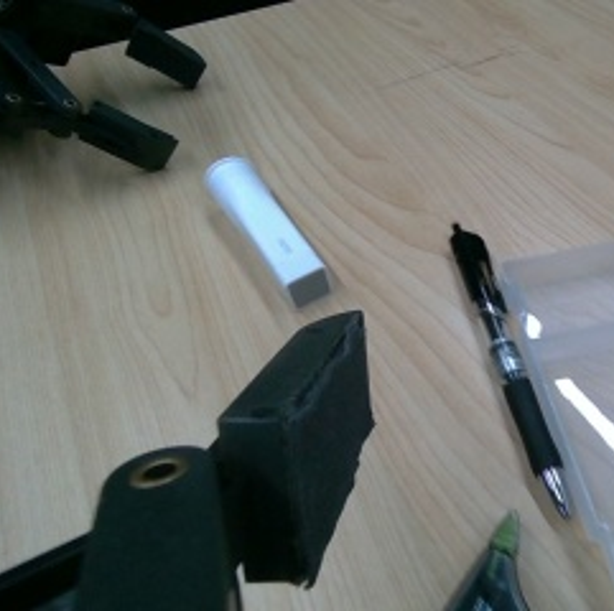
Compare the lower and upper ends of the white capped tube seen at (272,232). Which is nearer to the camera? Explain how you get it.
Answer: Ends: upper (216,161); lower (322,297)
Axis, lower to upper (right, down, forward): x=-0.47, y=-0.65, z=0.60
Result: the lower end
